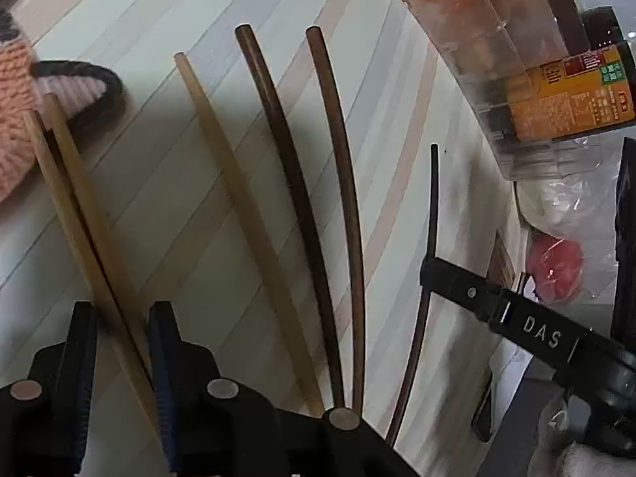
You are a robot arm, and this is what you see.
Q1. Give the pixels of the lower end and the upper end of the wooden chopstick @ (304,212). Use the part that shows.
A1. (339,407) and (240,25)

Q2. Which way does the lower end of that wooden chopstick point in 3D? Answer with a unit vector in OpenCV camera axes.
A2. (0.24, 0.94, 0.23)

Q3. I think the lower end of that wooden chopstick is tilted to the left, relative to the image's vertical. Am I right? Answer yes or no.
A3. no

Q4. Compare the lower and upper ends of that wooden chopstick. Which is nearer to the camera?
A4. upper

